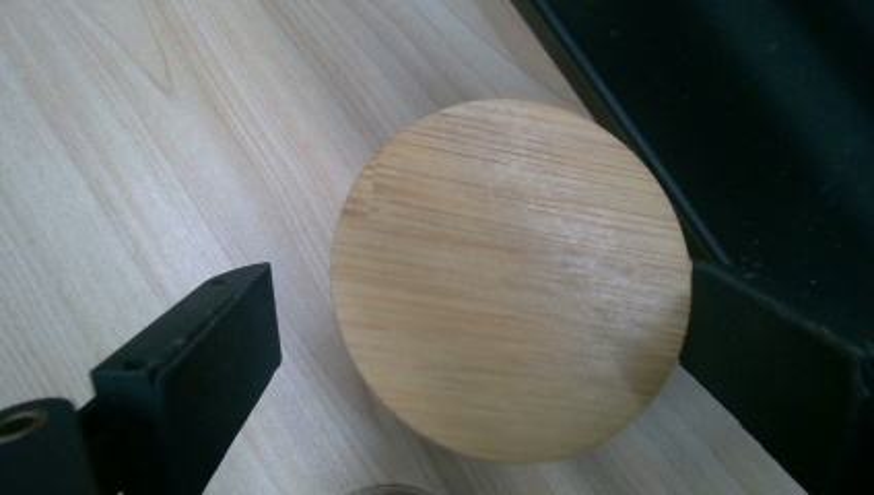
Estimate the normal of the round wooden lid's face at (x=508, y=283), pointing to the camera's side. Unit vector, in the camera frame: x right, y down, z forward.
x=0.10, y=-0.20, z=-0.98
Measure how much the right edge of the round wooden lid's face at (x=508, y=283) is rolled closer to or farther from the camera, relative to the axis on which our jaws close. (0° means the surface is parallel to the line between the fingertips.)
farther by 5 degrees
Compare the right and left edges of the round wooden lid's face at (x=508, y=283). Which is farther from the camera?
right
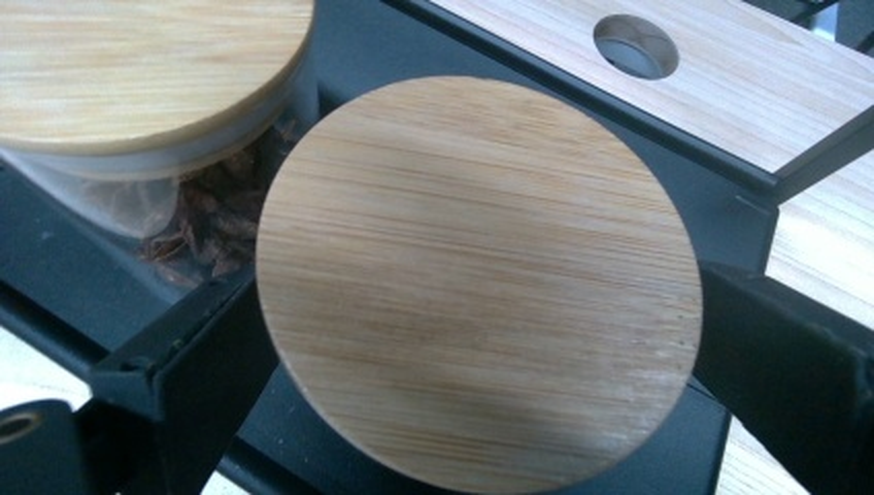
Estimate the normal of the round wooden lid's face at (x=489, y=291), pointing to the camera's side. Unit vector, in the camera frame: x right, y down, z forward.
x=0.15, y=-0.42, z=-0.90
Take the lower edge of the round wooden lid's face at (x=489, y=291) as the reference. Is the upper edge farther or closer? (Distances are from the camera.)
farther
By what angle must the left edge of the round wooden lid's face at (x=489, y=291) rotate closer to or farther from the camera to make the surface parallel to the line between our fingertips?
turn it farther from the camera by 8 degrees
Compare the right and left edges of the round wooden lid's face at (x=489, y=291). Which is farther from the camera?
right
